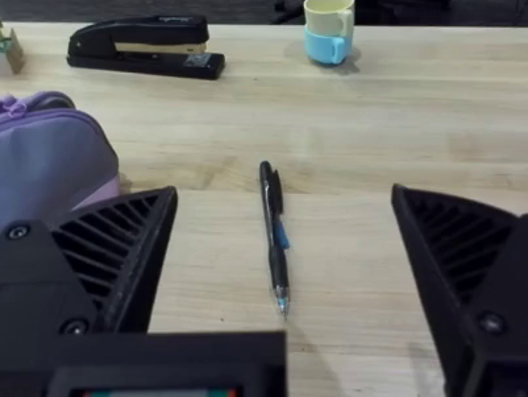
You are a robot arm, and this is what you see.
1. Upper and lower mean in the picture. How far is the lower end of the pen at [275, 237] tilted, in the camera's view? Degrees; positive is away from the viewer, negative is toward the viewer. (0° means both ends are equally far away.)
-40
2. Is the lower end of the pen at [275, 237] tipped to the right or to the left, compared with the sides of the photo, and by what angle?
6° right
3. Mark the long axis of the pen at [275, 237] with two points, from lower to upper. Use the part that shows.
[283, 317] and [267, 161]
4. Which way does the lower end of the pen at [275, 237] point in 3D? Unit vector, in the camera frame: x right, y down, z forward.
(0.06, 0.72, -0.69)
